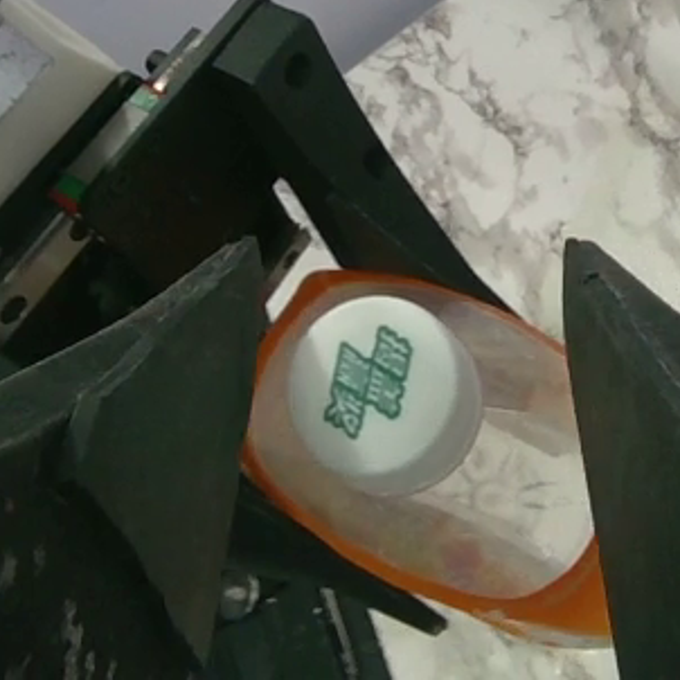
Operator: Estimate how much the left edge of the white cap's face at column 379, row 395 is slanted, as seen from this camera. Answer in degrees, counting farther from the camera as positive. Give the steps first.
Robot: Normal (right, down, forward): x=-0.33, y=-0.07, z=-0.94
Result: 17
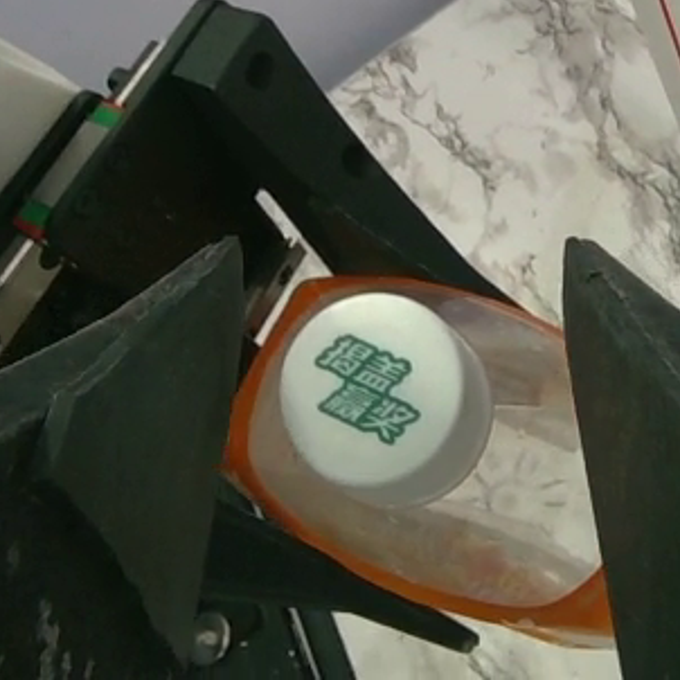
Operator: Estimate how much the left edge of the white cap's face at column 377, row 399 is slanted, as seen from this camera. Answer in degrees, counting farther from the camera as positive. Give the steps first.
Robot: Normal (right, down, forward): x=-0.22, y=-0.02, z=-0.98
Result: 10
